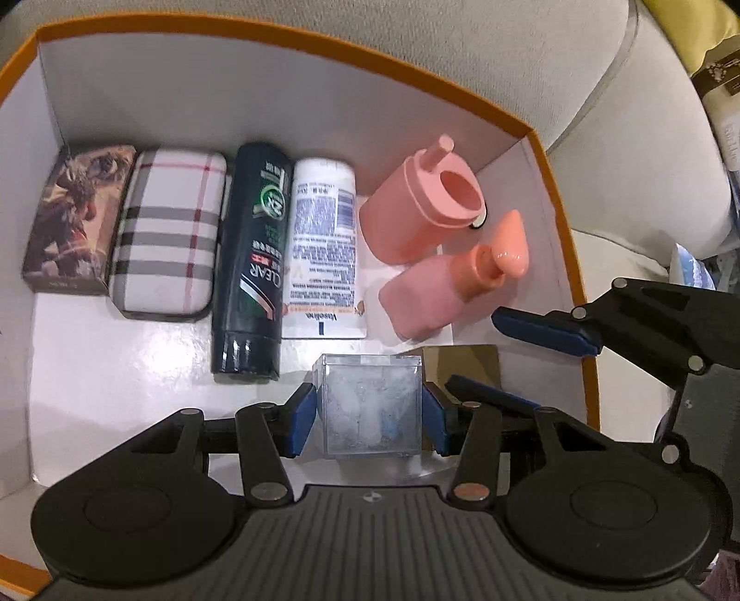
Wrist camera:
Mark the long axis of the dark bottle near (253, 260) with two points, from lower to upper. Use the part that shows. (244, 380) and (272, 143)
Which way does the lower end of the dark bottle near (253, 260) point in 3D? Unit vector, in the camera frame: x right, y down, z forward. (-0.01, 0.97, -0.23)
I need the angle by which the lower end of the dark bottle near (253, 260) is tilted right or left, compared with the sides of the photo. Left by 7 degrees.
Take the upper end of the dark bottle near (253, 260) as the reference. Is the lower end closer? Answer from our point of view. Yes.
